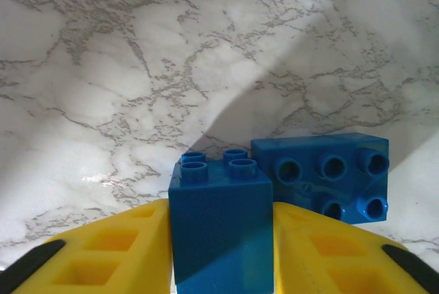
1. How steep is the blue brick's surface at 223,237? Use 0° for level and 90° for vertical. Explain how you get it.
Normal (right, down, forward): [0.06, 0.20, -0.98]
Up: [0.10, 0.20, -0.98]
Result: 3 deg
